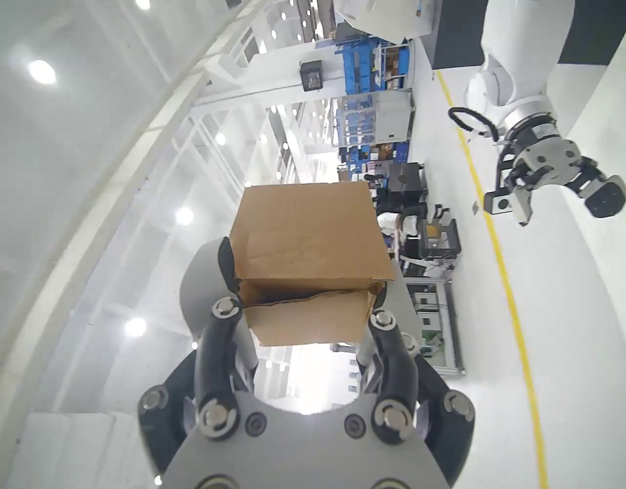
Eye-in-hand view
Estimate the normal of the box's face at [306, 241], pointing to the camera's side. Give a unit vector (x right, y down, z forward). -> x=-0.01, y=-0.66, z=-0.75
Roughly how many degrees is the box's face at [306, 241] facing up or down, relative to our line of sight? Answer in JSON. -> {"direction": "up", "degrees": 42}
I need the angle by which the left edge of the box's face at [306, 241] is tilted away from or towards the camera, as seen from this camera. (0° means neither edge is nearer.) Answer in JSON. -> {"direction": "away", "degrees": 3}
